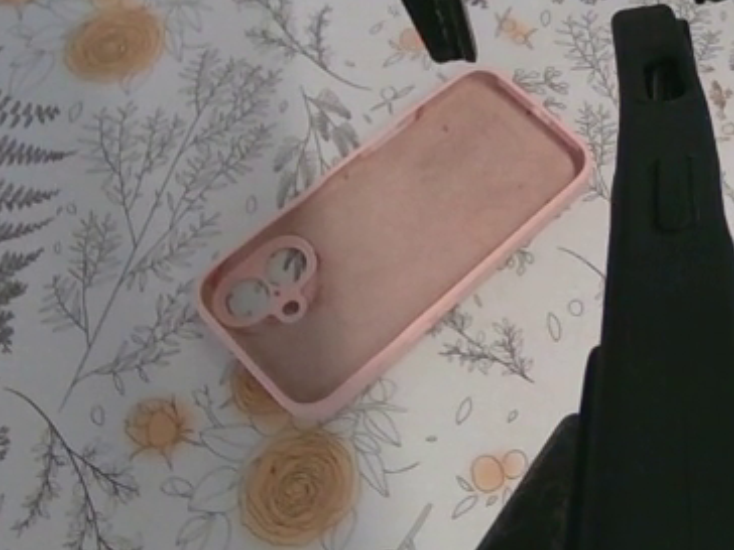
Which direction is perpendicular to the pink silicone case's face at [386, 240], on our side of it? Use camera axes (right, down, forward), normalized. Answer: [-0.20, -0.37, -0.91]
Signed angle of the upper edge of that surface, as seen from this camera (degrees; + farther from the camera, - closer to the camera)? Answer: 24
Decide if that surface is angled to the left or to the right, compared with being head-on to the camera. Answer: To the left
